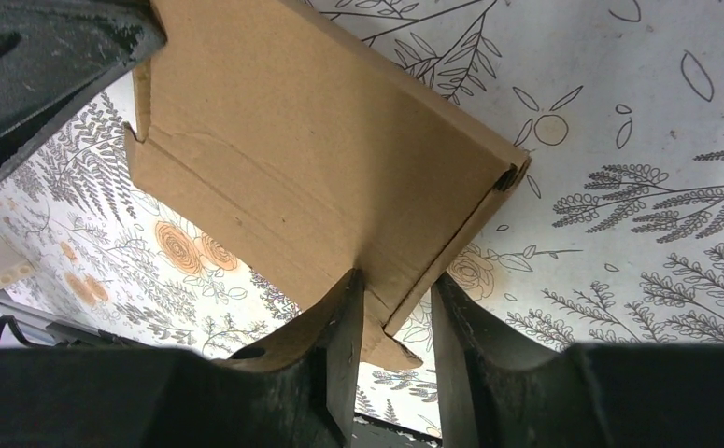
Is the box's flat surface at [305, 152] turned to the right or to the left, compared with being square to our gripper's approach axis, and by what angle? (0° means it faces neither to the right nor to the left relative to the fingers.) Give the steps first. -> Normal (right, down, forward): (-0.51, 0.45, -0.73)
Fingers: (0.06, -0.76, 0.65)
Result: To the left by 27 degrees
